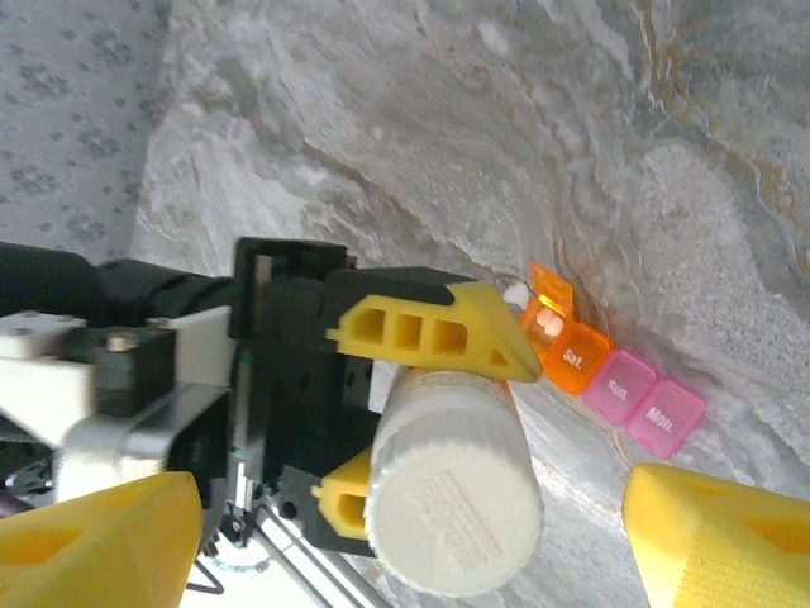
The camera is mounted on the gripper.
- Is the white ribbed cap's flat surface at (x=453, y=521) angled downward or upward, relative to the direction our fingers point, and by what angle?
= 14 deg up
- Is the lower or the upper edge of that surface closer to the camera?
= Upper
